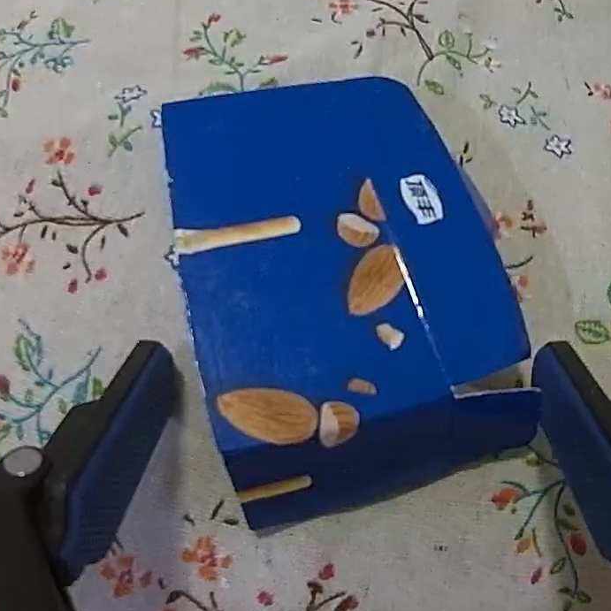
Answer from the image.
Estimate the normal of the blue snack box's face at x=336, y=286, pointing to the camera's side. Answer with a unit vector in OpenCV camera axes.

(0.02, -0.41, -0.91)

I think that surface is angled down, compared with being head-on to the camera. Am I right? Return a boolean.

False

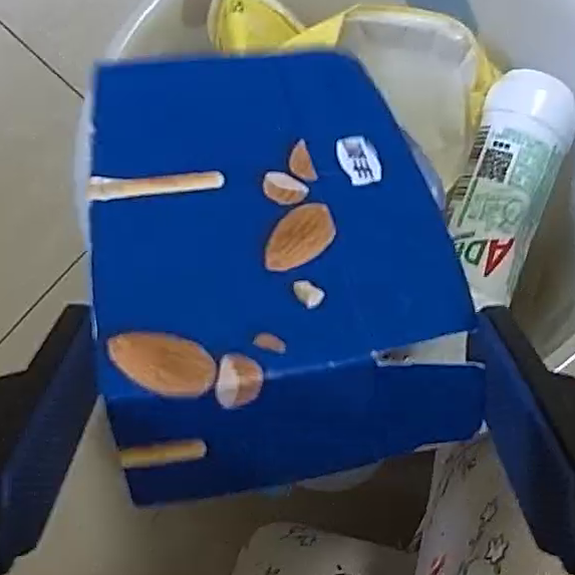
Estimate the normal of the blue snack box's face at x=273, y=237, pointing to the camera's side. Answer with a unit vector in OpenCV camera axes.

(0.08, -0.48, -0.87)

